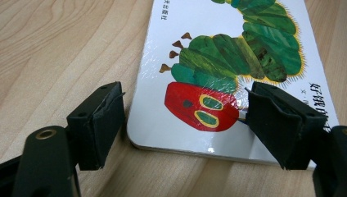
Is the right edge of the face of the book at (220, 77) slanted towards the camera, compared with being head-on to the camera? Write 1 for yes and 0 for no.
0
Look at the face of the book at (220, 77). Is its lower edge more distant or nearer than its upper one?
Nearer
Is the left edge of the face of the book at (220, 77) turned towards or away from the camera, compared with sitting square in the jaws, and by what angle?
Towards by 6 degrees
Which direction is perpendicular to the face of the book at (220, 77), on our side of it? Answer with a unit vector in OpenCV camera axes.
[0.10, -0.36, -0.93]
